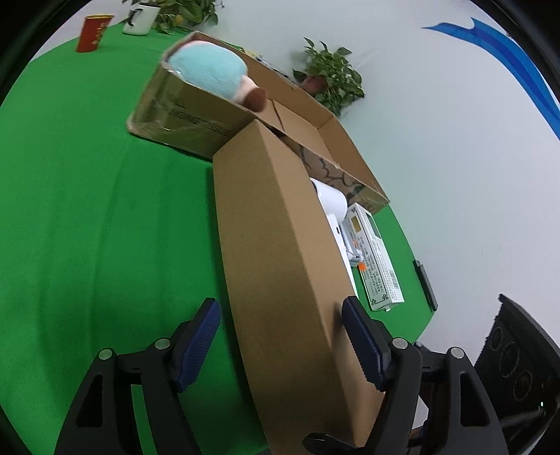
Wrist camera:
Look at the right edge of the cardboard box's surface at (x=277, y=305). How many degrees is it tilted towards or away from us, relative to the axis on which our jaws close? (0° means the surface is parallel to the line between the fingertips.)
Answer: 36 degrees towards
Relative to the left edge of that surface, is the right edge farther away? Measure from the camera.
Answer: nope
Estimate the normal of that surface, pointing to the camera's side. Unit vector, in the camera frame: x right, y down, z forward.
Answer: [-0.58, -0.29, -0.76]
